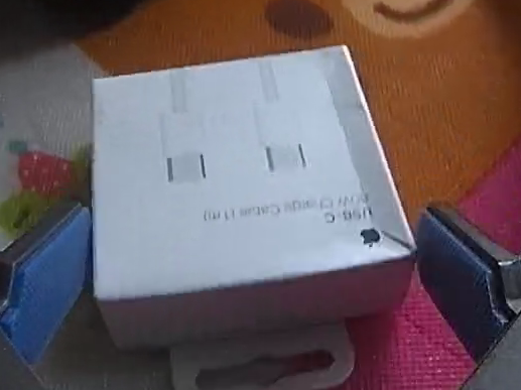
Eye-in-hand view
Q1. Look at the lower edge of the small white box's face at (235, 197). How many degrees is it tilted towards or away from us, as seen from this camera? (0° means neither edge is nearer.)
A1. 38° towards

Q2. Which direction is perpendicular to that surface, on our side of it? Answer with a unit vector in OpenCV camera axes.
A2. x=0.01, y=-0.62, z=-0.78

